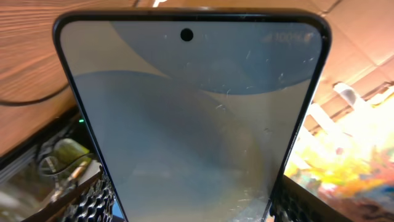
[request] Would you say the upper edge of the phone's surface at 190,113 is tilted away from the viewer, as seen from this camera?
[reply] Nope
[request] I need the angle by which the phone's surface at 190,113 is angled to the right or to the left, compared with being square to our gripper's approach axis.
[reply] 2 degrees to the left
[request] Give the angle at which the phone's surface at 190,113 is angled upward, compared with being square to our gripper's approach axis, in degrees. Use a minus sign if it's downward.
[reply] -4
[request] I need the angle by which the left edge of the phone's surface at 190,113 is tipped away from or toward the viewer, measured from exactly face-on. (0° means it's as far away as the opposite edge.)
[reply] 5 degrees away from the viewer
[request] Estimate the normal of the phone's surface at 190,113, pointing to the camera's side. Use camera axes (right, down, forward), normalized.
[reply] [-0.04, 0.51, -0.86]
